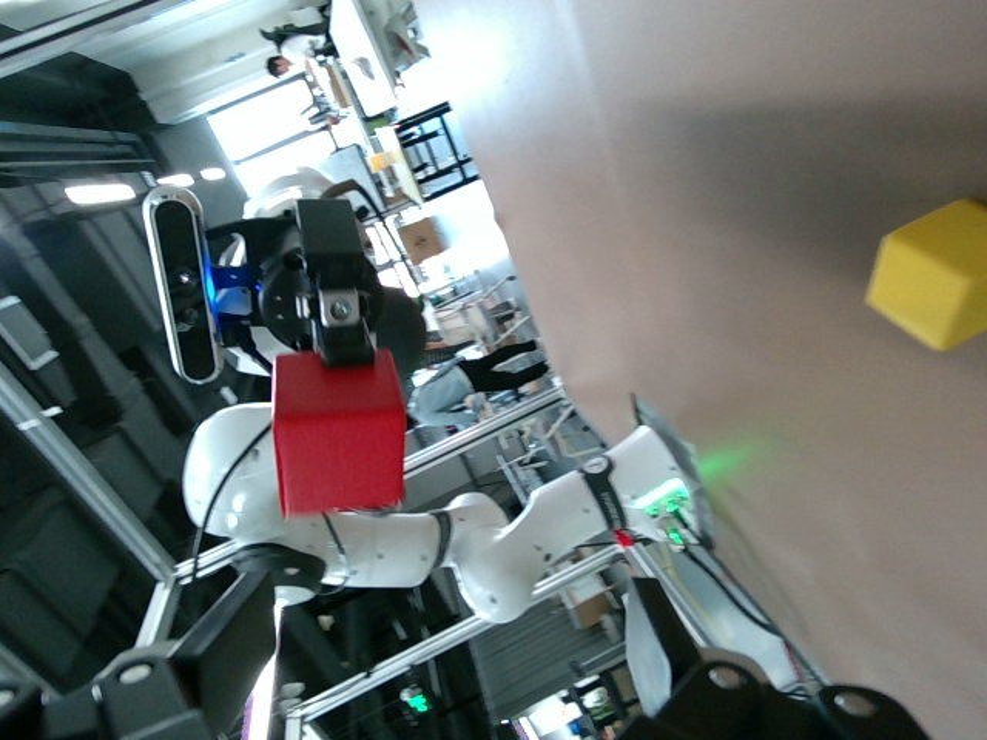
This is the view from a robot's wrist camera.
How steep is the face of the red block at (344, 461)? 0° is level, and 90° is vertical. 87 degrees
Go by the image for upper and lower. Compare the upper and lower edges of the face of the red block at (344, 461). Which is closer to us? the upper edge
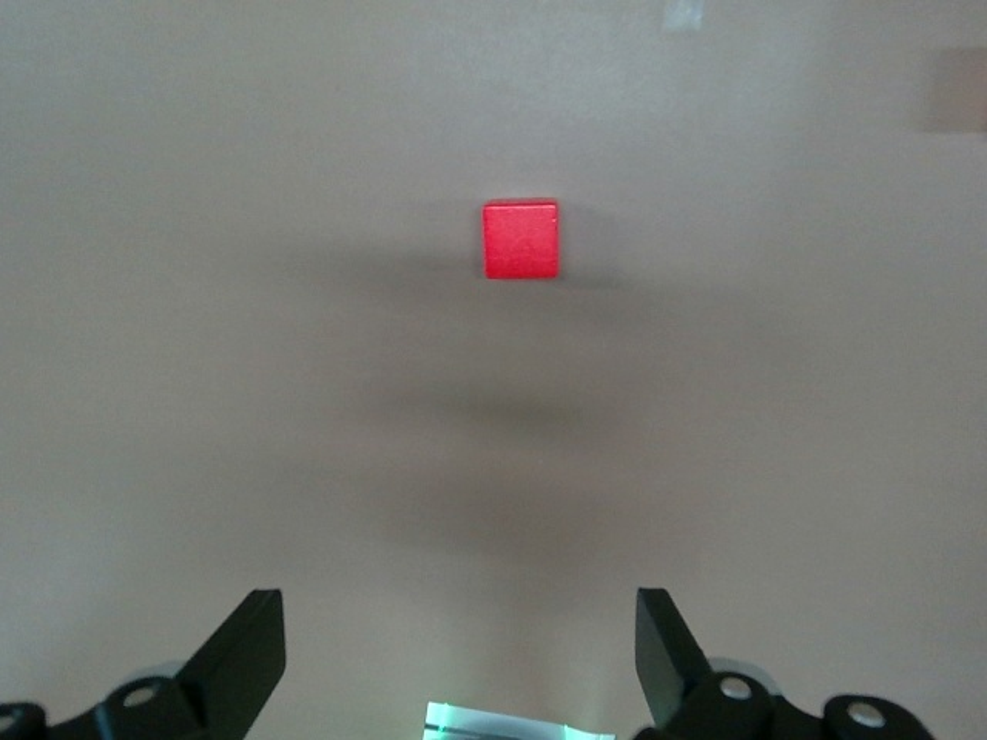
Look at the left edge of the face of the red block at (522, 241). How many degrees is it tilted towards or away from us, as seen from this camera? away from us by 1 degree
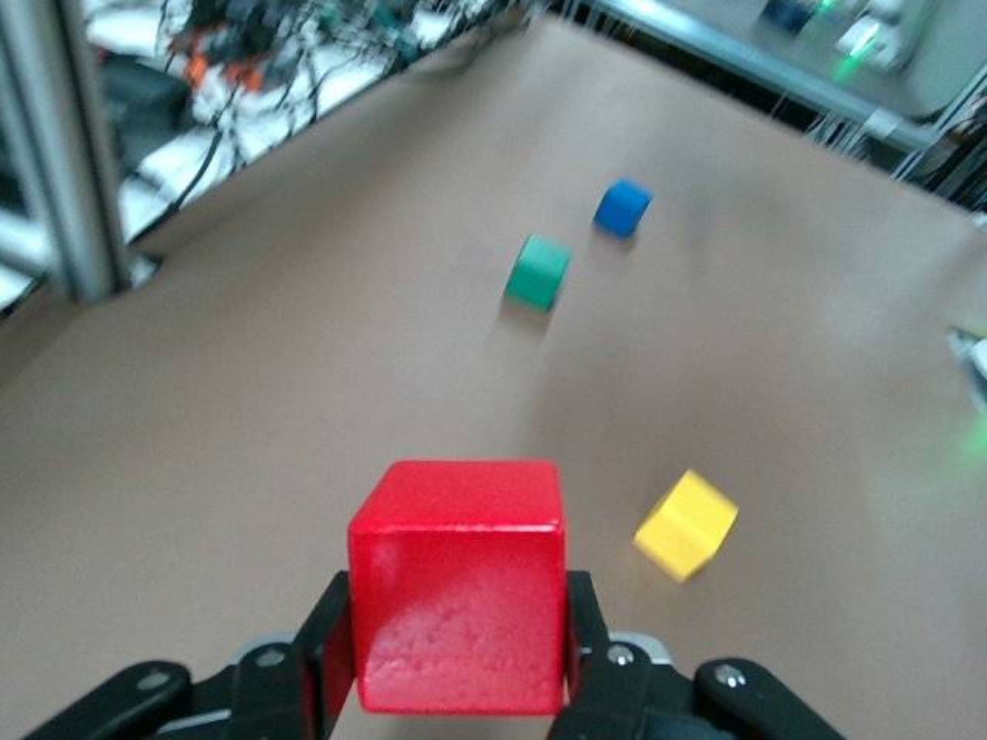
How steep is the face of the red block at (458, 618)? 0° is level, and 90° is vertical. 50 degrees
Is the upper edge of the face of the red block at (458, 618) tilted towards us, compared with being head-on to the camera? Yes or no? yes
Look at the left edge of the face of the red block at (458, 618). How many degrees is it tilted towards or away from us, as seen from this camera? away from us by 5 degrees
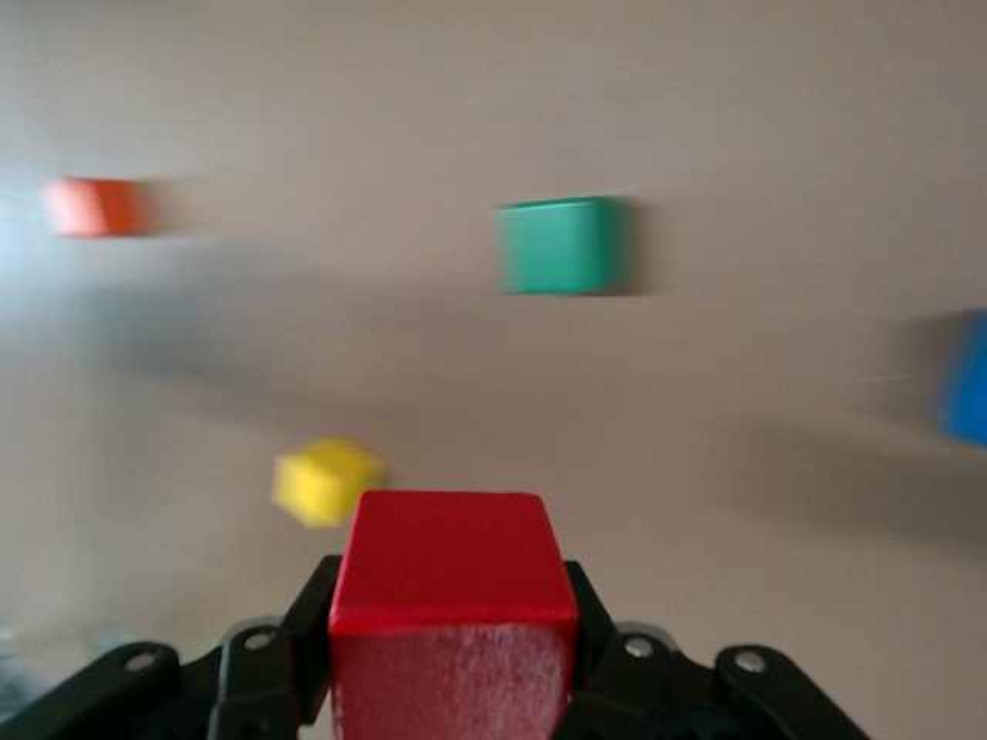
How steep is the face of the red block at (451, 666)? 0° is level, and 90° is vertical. 36 degrees
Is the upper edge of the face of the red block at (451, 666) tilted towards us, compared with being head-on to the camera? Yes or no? yes
